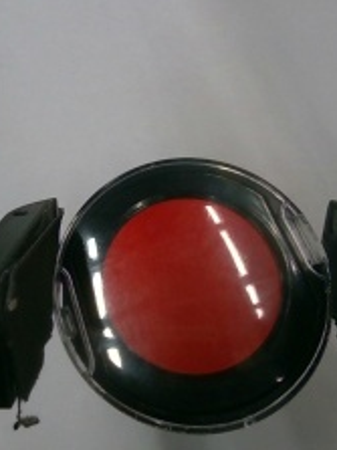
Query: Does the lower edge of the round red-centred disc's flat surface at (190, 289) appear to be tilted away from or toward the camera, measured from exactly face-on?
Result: Toward
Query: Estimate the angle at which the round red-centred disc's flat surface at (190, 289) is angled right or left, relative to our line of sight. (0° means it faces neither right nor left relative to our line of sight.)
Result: 5° right
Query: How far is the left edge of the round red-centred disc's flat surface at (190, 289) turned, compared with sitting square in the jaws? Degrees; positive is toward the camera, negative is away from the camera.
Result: -1
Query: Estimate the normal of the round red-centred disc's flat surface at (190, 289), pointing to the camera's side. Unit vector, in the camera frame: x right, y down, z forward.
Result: [0.04, -0.37, -0.93]
